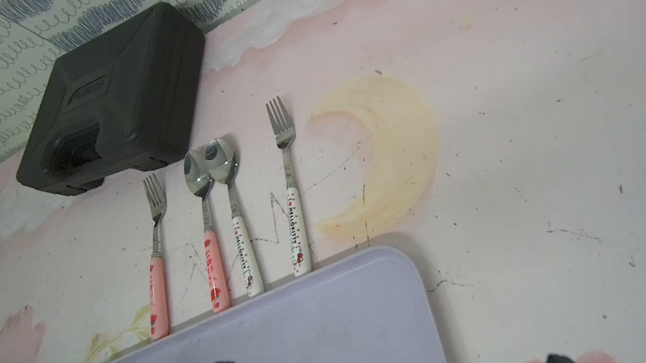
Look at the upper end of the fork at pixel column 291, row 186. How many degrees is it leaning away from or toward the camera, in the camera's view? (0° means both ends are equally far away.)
34° away from the camera.
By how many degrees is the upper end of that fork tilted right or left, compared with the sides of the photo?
8° left.
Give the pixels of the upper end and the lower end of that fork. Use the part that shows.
column 278, row 96 and column 303, row 275
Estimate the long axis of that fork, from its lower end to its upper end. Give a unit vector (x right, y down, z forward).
[-0.17, -0.84, 0.52]
